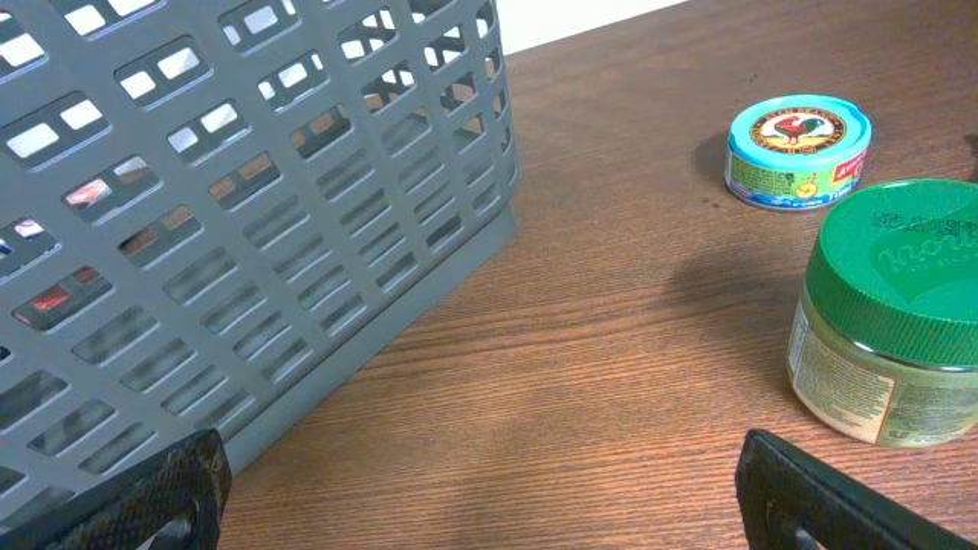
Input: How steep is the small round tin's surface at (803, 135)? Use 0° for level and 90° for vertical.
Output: 3°
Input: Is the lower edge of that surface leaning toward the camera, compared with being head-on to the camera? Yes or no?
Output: yes
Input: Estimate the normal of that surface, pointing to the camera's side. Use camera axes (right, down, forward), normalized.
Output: [-0.27, -0.63, -0.73]
